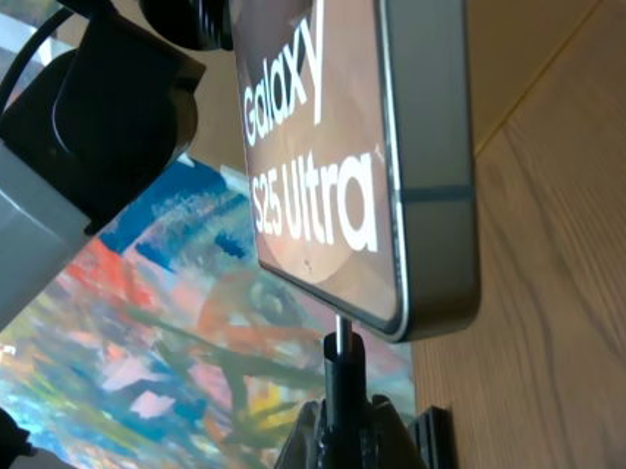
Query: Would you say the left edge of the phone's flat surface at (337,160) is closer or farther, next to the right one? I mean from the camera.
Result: farther
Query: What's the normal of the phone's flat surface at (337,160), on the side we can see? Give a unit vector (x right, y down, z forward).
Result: [-0.95, 0.10, -0.29]
